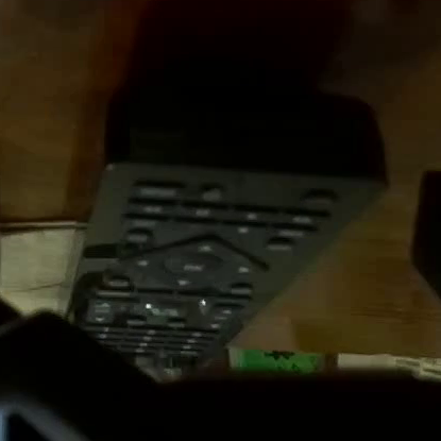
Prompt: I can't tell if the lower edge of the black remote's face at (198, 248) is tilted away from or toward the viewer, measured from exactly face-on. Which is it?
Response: Away

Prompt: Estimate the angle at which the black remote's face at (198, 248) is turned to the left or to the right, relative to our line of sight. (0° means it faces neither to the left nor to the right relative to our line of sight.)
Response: 1 deg right

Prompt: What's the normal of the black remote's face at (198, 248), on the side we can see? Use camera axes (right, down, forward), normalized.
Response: x=0.02, y=0.91, z=-0.42

